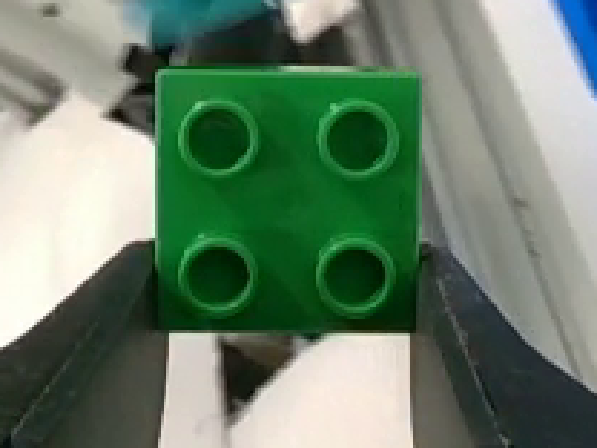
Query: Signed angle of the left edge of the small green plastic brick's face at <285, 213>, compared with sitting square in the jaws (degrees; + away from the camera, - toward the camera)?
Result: 1
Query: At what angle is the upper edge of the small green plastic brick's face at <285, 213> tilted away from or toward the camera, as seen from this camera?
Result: 8 deg toward the camera.
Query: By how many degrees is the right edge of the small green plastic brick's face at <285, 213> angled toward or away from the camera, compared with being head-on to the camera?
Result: 3 deg toward the camera.
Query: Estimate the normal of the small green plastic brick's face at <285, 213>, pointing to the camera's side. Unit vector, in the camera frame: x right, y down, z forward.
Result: (-0.05, 0.14, -0.99)
